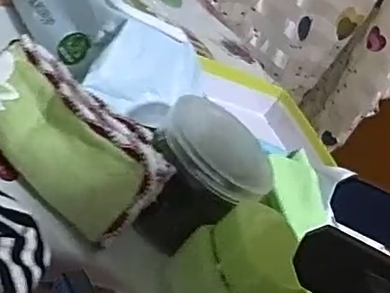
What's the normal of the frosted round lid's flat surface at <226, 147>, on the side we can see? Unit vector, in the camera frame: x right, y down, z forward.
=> x=0.60, y=-0.65, z=-0.47
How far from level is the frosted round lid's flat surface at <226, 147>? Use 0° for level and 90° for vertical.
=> 2°
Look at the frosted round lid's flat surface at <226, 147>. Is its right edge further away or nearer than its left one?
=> Further away
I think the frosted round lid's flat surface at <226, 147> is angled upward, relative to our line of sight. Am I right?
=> Yes
